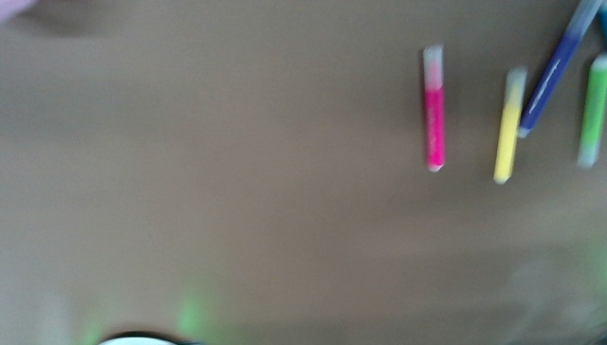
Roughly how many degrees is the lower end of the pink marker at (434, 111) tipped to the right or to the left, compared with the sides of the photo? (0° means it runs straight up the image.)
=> To the right by 1°.
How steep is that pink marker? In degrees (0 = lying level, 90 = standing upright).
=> 1°.
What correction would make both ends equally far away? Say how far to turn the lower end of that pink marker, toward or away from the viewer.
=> Turn it toward the viewer by 32°.
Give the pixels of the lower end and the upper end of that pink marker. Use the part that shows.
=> (435, 170) and (433, 46)
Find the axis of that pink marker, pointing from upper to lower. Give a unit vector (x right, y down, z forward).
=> x=0.27, y=0.76, z=0.59
